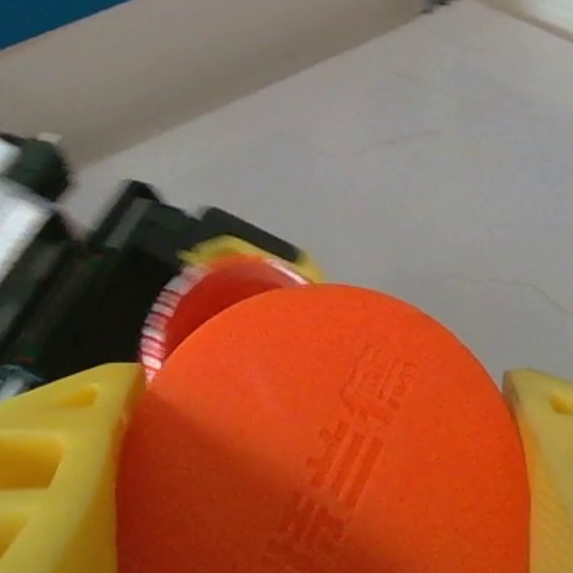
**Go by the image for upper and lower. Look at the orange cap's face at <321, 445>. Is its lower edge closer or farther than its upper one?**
closer

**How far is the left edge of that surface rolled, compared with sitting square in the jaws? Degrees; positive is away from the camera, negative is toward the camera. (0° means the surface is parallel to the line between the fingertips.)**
-2

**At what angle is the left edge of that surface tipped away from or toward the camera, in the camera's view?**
2° toward the camera

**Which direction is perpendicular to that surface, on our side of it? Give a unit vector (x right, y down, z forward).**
(-0.01, -0.37, -0.93)

